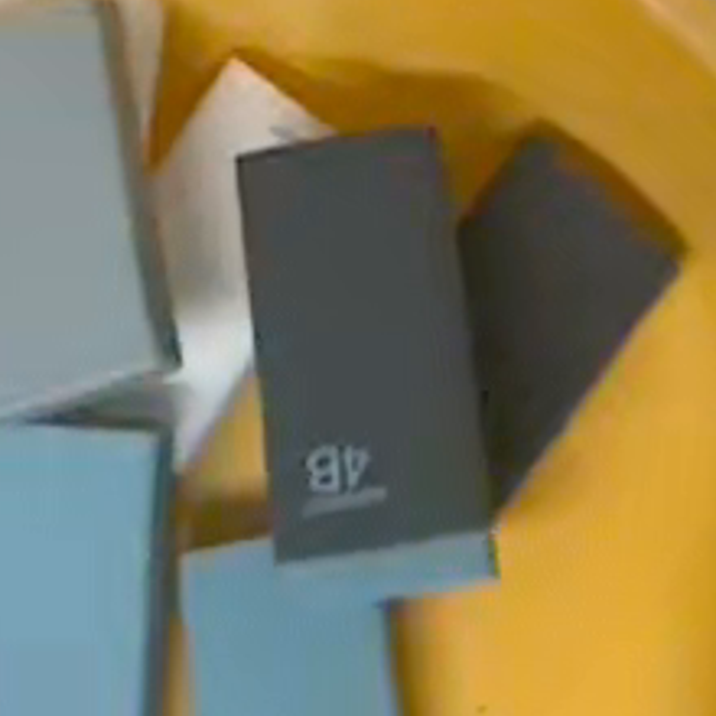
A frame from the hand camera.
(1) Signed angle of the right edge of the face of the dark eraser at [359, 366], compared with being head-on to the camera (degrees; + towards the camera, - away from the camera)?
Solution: 11
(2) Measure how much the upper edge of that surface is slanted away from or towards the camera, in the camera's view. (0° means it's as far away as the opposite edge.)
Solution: away from the camera by 9°
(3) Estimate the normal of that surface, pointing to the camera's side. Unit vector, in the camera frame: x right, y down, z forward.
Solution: (-0.19, -0.16, -0.97)
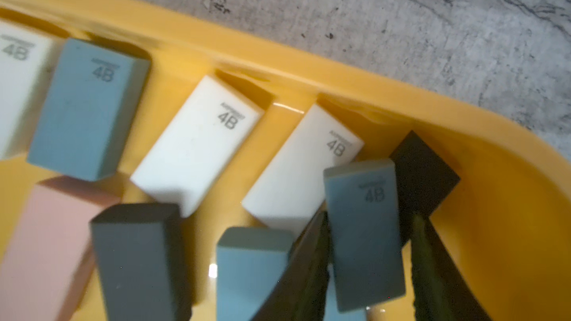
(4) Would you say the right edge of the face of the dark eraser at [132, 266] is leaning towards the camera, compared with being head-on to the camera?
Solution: yes
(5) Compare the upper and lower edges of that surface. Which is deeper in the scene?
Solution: the lower edge
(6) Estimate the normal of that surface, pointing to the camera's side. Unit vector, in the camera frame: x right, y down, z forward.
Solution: (-0.23, 0.36, -0.91)
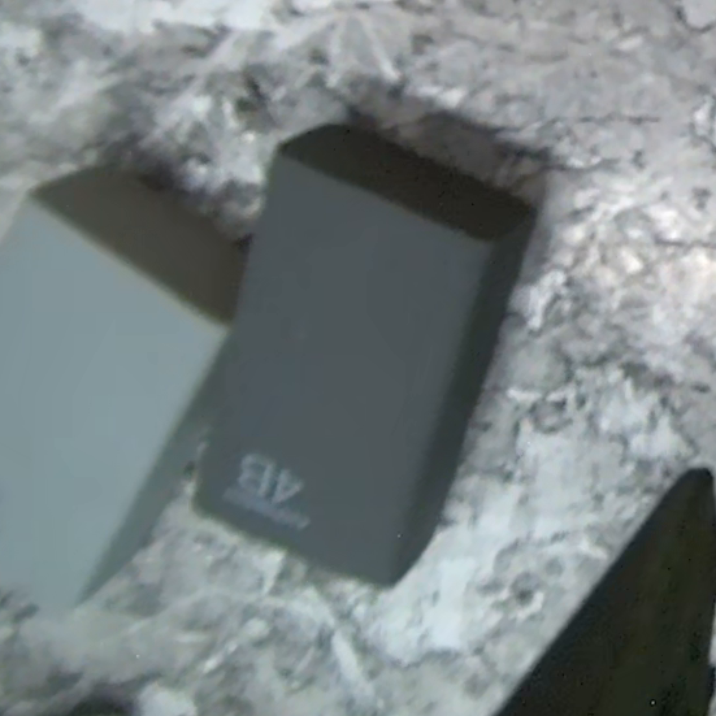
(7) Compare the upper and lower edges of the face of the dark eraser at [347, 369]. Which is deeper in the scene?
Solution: the lower edge
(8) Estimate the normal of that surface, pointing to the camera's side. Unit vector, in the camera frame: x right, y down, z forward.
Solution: (-0.56, 0.46, -0.69)
